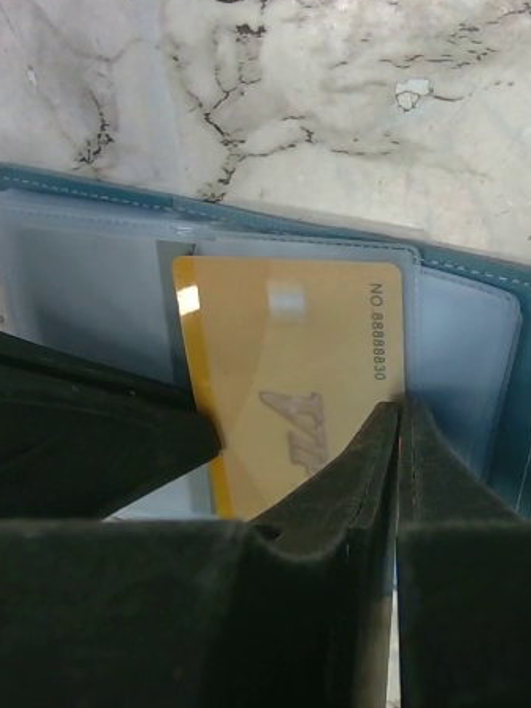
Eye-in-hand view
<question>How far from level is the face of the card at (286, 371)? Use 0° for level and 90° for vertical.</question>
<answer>6°.</answer>
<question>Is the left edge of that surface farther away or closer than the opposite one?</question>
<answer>Farther away.</answer>
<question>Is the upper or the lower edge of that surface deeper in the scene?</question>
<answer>The lower edge.</answer>
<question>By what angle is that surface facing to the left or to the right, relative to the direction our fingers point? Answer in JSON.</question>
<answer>{"direction": "left", "degrees": 13}</answer>
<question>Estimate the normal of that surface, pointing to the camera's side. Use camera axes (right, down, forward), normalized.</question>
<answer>x=-0.42, y=0.43, z=-0.80</answer>
